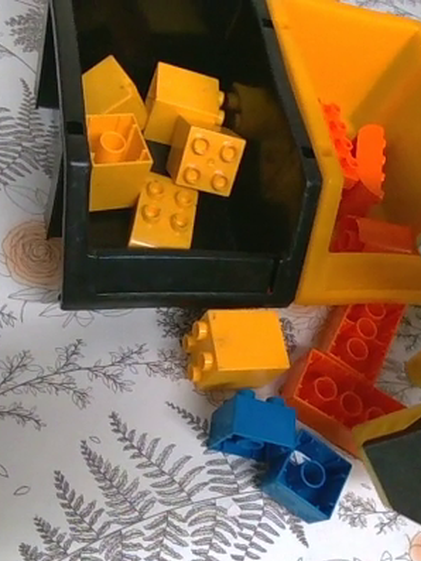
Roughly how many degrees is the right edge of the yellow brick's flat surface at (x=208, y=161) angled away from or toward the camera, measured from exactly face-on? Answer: Away by 12 degrees.
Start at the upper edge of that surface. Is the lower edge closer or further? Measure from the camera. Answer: Further.
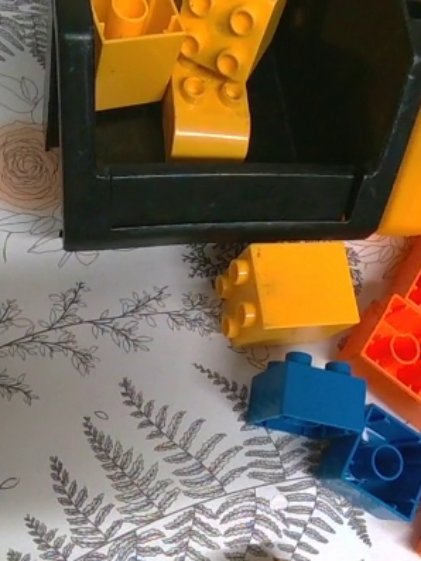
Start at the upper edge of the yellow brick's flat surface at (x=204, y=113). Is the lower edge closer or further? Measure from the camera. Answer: Closer.
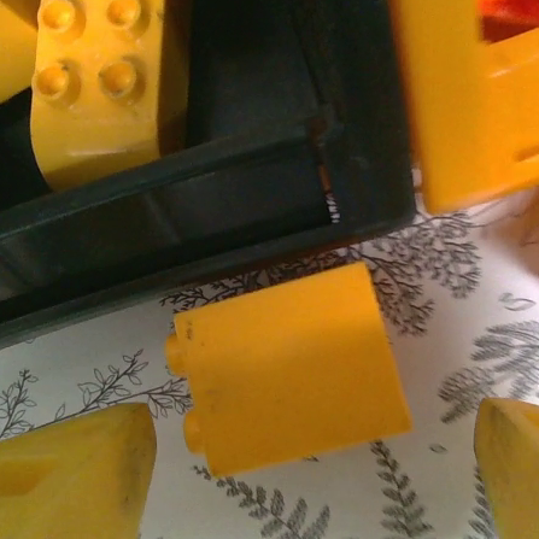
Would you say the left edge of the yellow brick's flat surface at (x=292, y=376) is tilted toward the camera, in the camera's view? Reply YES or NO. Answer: NO
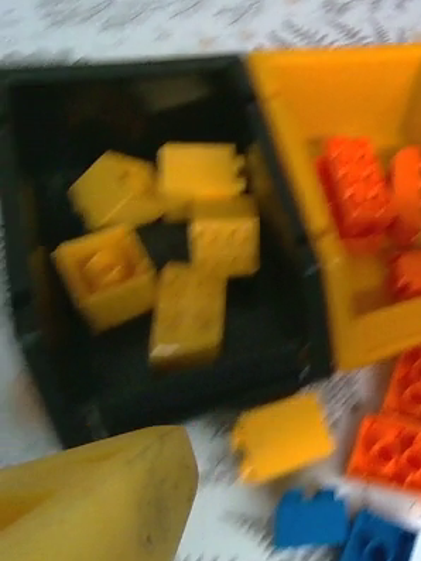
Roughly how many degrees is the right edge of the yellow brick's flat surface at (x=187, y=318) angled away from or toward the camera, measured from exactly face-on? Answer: Toward by 5 degrees.
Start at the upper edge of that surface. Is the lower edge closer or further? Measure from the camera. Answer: Closer.
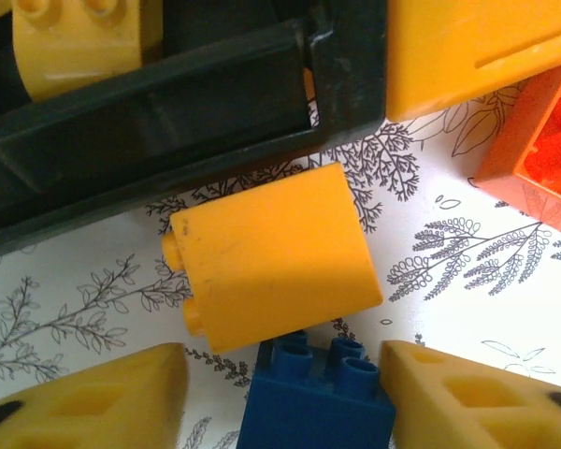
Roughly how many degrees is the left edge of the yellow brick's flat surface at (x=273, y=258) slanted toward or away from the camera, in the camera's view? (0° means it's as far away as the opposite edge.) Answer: Away by 2 degrees.
